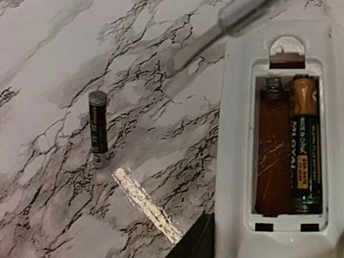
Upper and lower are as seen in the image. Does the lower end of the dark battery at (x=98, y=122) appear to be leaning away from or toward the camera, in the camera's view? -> away
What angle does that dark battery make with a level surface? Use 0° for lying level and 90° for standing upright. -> 65 degrees
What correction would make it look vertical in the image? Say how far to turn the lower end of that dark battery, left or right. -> turn it left by 2 degrees
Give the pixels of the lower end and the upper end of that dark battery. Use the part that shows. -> (x=100, y=154) and (x=97, y=91)
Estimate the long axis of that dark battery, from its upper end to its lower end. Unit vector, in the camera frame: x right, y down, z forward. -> [-0.12, 0.77, 0.63]
